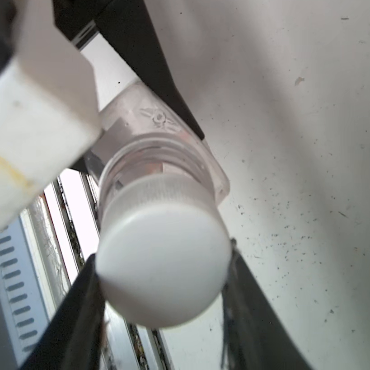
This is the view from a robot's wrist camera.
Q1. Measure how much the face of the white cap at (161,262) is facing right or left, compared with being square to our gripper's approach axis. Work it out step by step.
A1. Normal (right, down, forward): (0.13, 0.49, -0.86)
Fingers: (-0.05, -0.67, 0.74)
Result: 4 degrees right

